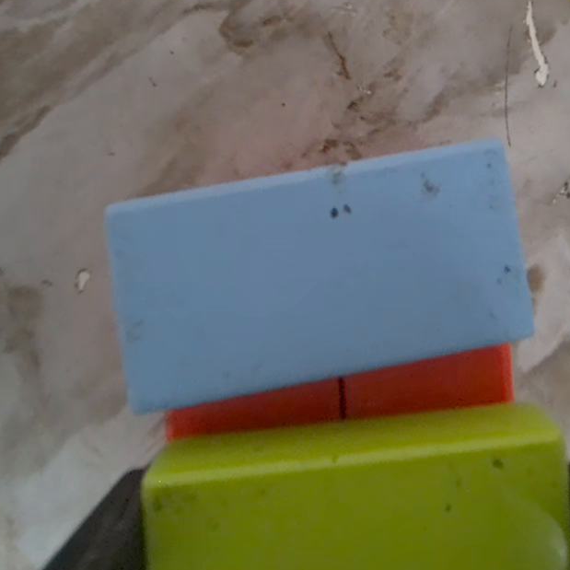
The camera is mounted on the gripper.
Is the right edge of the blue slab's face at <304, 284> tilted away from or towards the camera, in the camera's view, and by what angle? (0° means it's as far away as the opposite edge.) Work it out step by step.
Normal (right, down, forward): (-0.08, 0.13, -0.99)
Result: towards by 3 degrees
